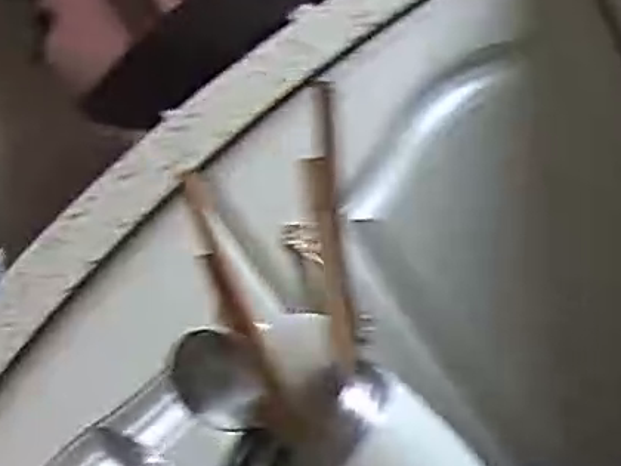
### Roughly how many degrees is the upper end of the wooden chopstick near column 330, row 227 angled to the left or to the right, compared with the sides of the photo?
6 deg left

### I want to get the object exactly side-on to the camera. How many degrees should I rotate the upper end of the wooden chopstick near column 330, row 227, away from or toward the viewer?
turn it 1 deg away from the viewer

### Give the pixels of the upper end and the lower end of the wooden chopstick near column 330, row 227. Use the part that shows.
column 320, row 81 and column 350, row 373

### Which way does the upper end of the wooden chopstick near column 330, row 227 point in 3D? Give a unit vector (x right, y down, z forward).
(-0.16, -0.99, -0.01)

